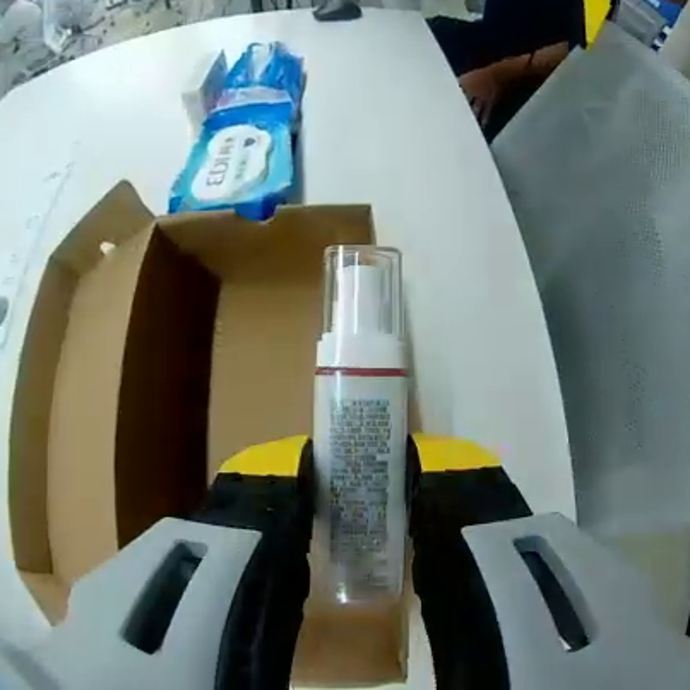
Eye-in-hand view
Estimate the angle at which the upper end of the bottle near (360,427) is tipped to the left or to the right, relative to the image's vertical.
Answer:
0 deg
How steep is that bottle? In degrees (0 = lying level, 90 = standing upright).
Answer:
6 deg
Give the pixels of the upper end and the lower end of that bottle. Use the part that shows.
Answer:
(359,247) and (361,603)
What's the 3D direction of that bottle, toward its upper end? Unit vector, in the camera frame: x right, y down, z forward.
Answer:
x=0.01, y=-0.98, z=0.21
